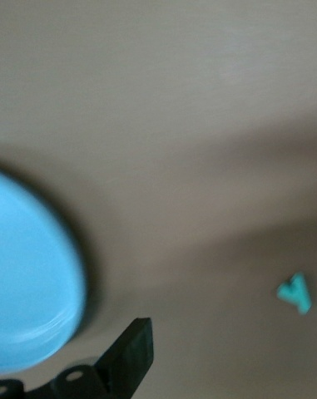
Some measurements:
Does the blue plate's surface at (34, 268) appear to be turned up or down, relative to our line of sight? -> down
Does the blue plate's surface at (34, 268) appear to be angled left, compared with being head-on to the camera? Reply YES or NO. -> YES
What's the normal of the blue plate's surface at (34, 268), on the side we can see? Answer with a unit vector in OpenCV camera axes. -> x=-0.38, y=0.28, z=-0.88
